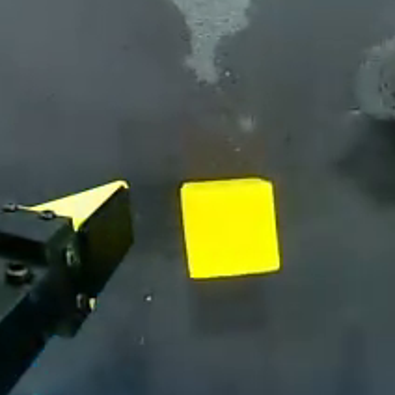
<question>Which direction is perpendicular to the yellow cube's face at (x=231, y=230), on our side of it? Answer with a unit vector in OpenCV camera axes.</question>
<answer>(0.00, 0.06, -1.00)</answer>
